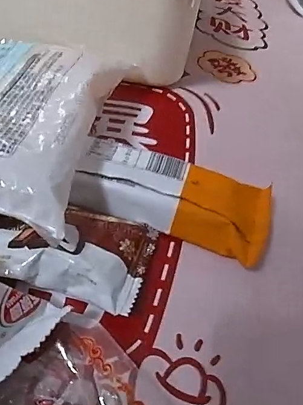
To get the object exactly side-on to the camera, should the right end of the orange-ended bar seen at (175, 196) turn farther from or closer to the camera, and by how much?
0°
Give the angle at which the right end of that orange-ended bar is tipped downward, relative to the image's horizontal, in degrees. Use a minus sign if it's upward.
21
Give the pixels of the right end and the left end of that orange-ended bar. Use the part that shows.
(270, 237) and (78, 164)
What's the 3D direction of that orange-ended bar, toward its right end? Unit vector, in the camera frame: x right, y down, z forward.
[0.94, 0.33, -0.06]
